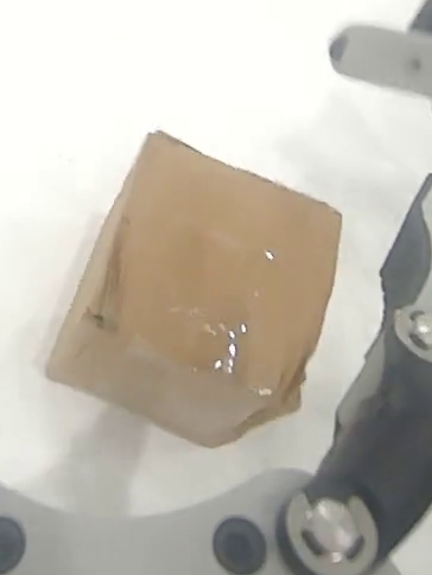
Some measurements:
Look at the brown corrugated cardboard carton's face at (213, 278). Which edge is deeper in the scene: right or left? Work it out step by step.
Normal (right, down, forward): (0.30, -0.26, -0.92)
Result: right
